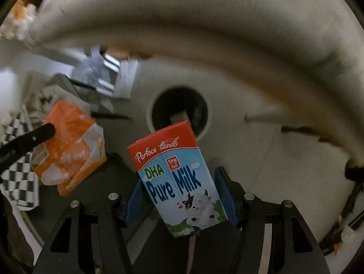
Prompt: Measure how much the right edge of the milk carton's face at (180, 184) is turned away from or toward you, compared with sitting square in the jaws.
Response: 0°

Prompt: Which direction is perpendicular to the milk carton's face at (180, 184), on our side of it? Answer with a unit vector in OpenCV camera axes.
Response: x=0.00, y=-0.06, z=-1.00

